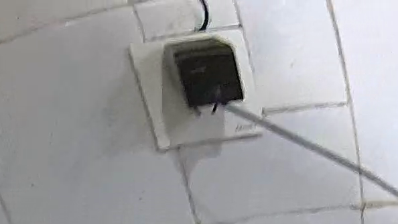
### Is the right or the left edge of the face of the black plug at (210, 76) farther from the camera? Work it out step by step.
Normal (right, down, forward): [0.14, 0.10, -0.99]
Result: Right

